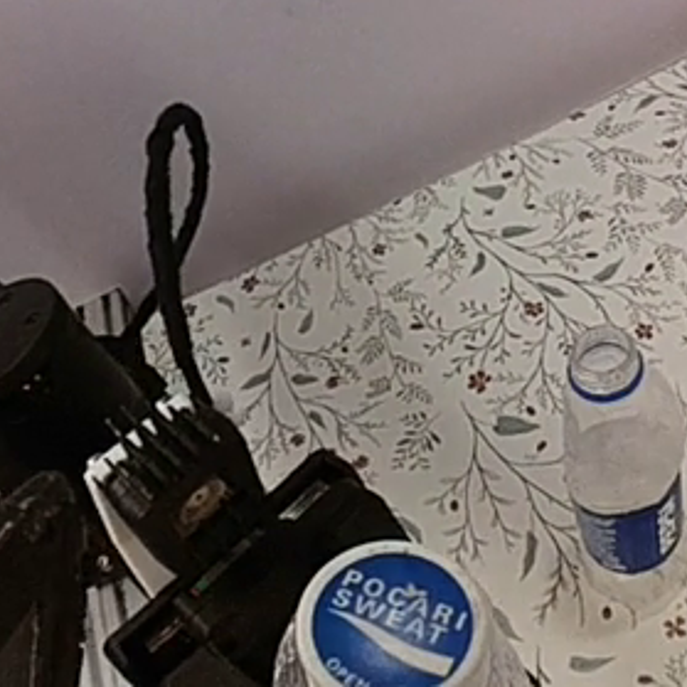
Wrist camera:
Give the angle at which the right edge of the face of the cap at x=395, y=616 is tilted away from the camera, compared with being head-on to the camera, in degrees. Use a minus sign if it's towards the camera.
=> -2
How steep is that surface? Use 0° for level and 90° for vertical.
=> 21 deg
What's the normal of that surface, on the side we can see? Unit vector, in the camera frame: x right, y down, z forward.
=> x=-0.08, y=-0.40, z=-0.91
